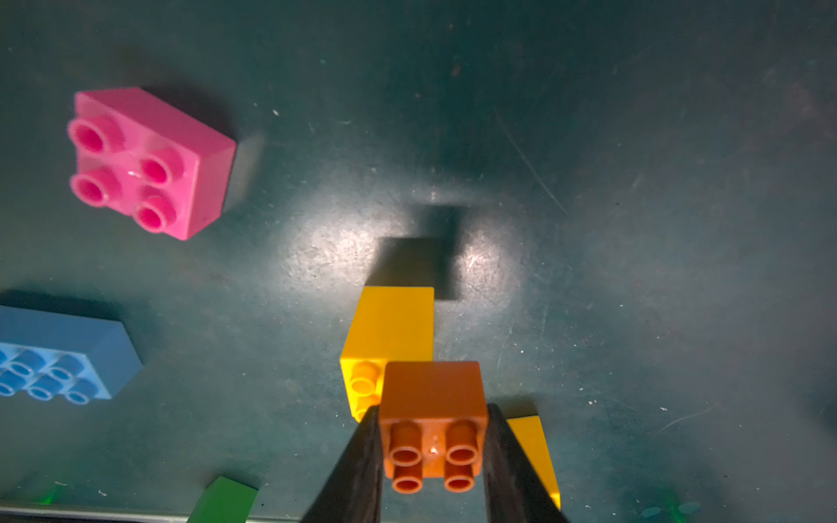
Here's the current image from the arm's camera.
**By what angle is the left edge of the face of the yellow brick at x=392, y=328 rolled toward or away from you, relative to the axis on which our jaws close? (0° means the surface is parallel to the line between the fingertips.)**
toward me by 1 deg

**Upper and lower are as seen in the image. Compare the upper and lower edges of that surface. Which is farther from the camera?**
the upper edge

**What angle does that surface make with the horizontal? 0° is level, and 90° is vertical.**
89 deg

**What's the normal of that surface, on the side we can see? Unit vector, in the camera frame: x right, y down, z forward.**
[0.01, -0.84, -0.55]

